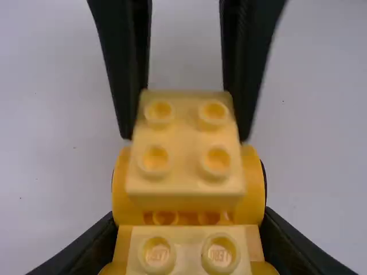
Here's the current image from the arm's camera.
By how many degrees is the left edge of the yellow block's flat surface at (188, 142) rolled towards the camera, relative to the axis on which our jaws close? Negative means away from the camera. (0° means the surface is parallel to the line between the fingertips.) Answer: 1
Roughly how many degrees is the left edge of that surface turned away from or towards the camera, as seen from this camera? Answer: Towards by 1°.
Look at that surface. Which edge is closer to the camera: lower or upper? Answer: Lower.
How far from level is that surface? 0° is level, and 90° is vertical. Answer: 6°.
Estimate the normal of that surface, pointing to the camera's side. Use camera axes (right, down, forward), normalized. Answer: [-0.01, -0.53, -0.85]
